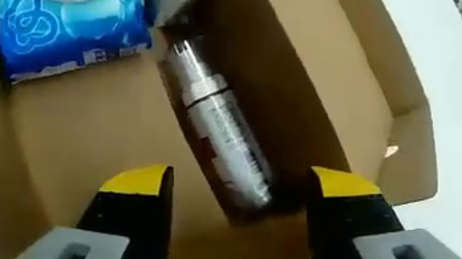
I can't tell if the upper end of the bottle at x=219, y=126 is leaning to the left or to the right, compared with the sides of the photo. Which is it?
To the left
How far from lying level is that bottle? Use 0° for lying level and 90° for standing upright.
2°
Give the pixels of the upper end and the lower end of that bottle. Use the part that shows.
x=179, y=41 and x=262, y=208
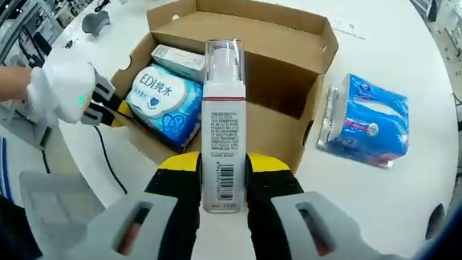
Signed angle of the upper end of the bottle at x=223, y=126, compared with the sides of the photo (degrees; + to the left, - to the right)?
-1
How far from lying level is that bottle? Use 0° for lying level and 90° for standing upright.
24°
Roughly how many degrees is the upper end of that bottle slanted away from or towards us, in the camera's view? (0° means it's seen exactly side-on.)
6° towards us
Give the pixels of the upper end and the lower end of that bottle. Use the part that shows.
x=224, y=39 and x=221, y=212
